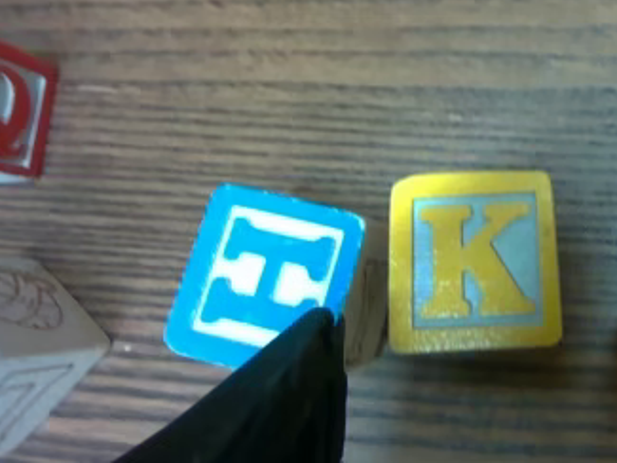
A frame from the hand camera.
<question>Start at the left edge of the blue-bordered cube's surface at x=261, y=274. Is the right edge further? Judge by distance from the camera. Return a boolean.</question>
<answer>False</answer>
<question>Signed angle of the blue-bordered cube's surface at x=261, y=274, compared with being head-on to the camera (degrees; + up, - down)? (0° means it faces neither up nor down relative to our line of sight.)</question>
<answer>4</answer>
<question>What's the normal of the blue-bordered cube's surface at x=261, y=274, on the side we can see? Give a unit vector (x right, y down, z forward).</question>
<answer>[-0.37, -0.11, -0.92]</answer>
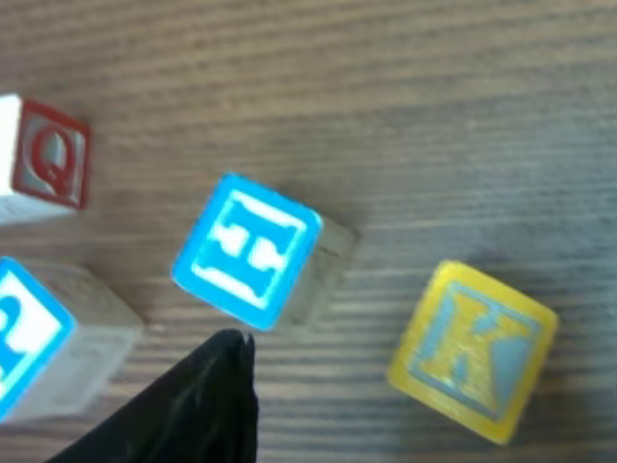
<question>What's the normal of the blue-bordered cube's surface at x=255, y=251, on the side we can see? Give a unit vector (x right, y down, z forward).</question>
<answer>[-0.36, -0.19, -0.91]</answer>
